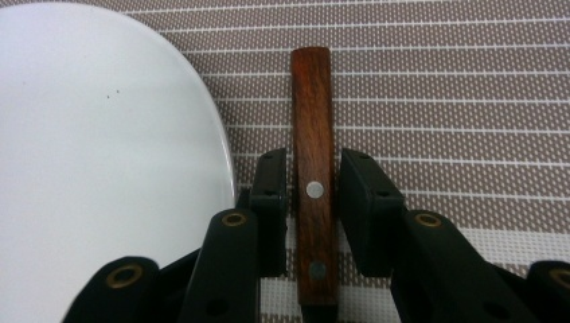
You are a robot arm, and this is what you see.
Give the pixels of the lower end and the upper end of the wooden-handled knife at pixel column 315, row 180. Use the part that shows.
column 318, row 321 and column 311, row 47

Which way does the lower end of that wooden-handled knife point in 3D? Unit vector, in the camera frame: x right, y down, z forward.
[0.00, 0.96, -0.27]

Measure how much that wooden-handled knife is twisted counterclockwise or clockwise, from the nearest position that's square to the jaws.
0 deg

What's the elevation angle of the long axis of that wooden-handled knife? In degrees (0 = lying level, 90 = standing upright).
1 deg

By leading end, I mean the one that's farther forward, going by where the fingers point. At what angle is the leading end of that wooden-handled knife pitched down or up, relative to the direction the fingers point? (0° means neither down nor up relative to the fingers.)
57 deg up

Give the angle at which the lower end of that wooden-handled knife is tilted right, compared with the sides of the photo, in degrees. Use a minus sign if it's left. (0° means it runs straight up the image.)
2

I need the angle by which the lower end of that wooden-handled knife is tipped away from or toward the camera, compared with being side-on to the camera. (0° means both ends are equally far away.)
14 deg toward

